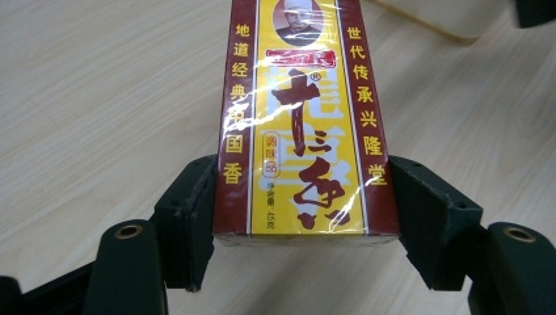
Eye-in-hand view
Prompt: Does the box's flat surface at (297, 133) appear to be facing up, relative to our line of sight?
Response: yes

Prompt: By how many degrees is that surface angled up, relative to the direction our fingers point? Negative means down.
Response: 41

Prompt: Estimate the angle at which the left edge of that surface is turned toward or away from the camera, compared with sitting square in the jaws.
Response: 1 degree toward

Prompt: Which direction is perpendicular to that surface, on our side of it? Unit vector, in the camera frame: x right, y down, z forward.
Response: [0.02, -0.39, -0.92]

